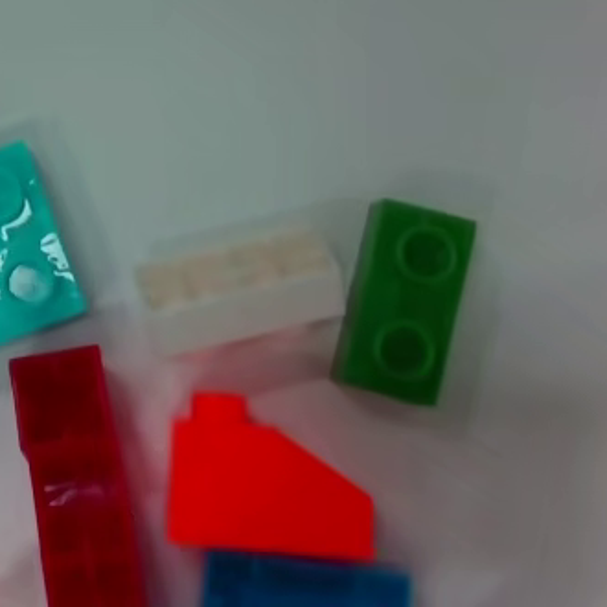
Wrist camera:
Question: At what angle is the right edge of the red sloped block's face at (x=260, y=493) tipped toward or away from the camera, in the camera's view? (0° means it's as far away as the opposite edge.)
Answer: away from the camera by 8°

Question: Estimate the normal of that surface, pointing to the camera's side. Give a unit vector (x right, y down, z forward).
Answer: [0.17, -0.01, -0.99]

